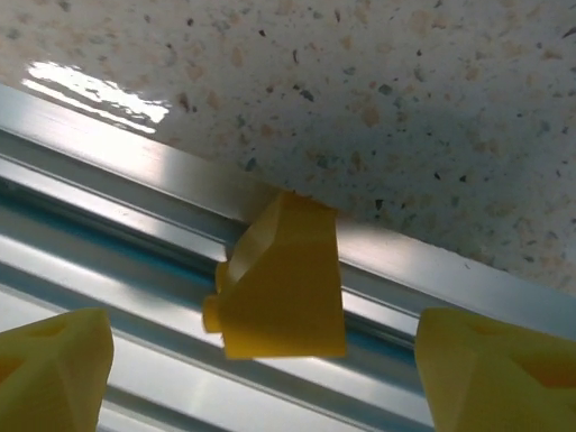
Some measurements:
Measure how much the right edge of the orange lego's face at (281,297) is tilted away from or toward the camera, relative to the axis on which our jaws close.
toward by 7 degrees
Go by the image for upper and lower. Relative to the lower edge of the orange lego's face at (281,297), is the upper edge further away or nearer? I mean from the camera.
nearer
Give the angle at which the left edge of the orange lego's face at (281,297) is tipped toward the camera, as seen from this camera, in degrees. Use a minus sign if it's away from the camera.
-5
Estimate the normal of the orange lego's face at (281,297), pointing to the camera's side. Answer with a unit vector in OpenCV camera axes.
[-0.06, 0.35, -0.94]
